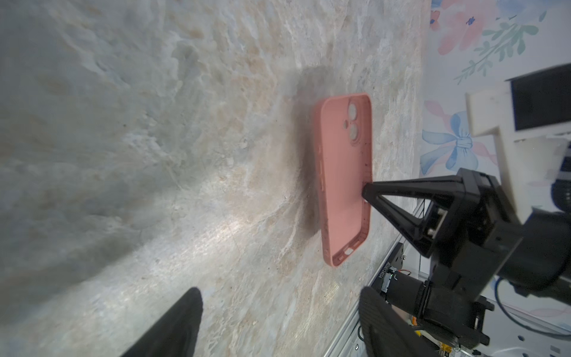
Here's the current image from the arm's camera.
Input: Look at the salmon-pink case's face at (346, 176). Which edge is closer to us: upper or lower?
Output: Upper.
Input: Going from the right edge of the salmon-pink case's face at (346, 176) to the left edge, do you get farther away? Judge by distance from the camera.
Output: Nope.
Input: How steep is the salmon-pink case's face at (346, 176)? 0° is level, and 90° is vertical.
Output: 2°.
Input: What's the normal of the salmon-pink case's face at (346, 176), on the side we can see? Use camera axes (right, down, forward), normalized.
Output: x=0.67, y=0.14, z=-0.73
